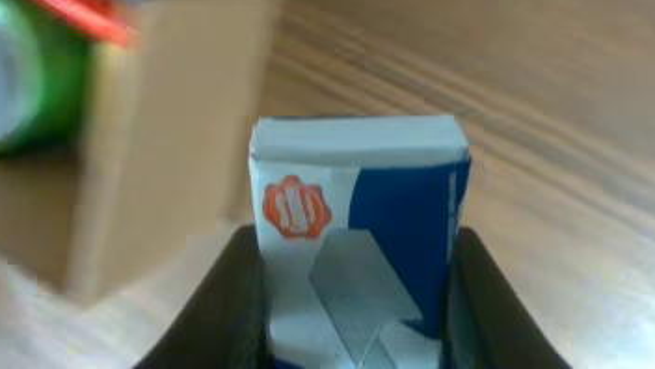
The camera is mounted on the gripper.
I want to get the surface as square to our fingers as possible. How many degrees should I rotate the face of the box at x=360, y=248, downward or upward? Turn it down by 13 degrees
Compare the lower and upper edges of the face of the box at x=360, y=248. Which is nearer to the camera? Upper
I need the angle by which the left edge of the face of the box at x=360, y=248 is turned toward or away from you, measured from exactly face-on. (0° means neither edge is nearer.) Away by 4 degrees
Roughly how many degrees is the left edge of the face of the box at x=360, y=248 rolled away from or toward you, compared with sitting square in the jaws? Away by 3 degrees
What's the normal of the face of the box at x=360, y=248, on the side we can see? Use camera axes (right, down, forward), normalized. x=-0.11, y=0.42, z=-0.90
